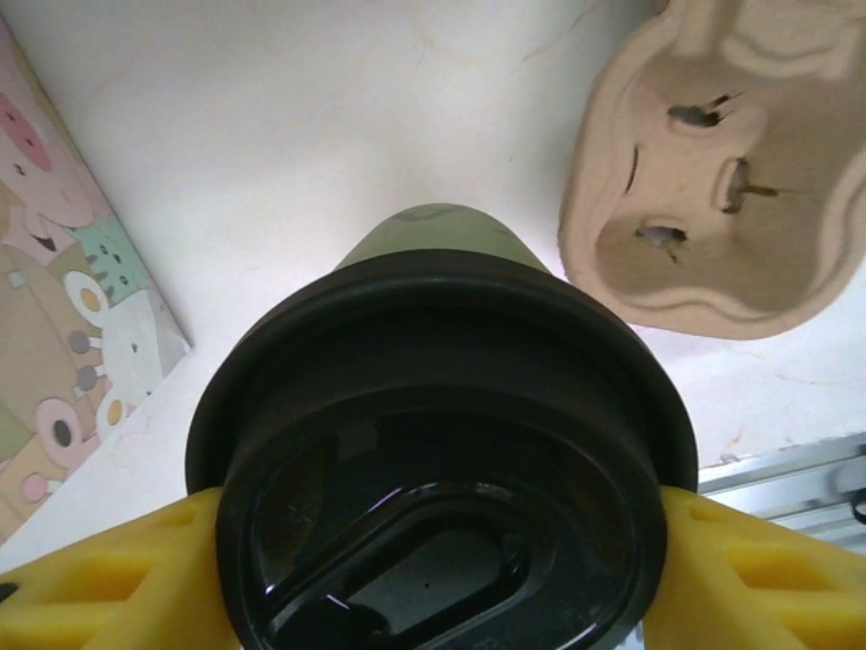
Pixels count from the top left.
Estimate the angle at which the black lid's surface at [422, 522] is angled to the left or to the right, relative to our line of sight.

Left by 1°

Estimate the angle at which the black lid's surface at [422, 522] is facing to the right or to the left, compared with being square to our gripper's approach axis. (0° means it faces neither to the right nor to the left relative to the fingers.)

Right by 1°

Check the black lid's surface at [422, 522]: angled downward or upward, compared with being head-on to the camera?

Down

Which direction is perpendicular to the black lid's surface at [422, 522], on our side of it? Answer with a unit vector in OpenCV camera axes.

(0.00, 0.35, -0.94)

